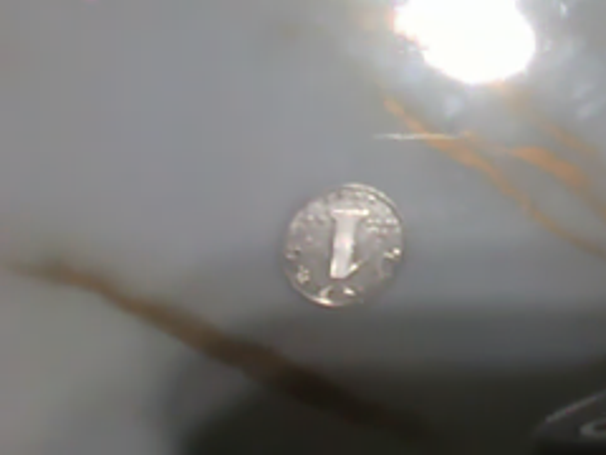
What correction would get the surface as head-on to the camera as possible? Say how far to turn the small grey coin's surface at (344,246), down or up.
turn it up by 4°
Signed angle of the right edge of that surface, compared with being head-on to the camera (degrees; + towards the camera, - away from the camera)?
2
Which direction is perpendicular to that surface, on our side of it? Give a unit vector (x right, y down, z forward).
x=-0.07, y=0.05, z=-1.00
